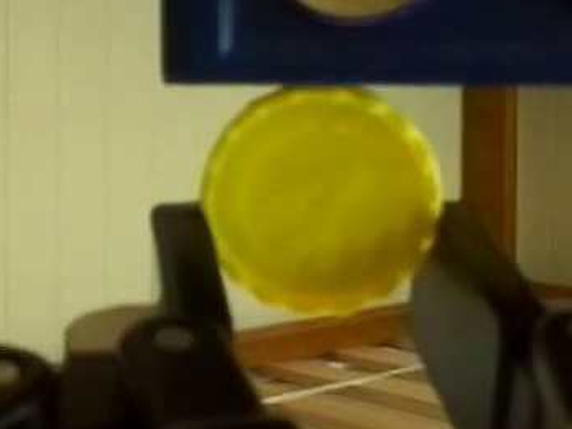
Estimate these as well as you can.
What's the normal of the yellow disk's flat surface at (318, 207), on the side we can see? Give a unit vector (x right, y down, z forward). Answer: x=0.07, y=0.12, z=-0.99
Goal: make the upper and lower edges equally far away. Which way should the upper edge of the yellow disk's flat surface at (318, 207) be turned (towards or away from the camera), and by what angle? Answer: Turn it away from the camera by 7 degrees.
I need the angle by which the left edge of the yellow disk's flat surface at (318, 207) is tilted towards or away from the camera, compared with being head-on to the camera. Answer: Towards the camera by 6 degrees.
